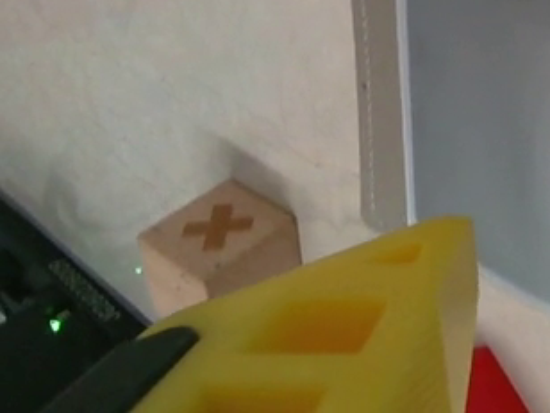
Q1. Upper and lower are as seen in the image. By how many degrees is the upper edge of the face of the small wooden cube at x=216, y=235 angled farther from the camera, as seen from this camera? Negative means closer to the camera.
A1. 47

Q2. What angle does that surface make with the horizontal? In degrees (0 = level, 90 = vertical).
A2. 87°

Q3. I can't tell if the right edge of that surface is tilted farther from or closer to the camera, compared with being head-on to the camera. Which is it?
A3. closer to the camera

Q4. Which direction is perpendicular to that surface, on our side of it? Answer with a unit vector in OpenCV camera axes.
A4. (-0.16, -0.73, -0.66)

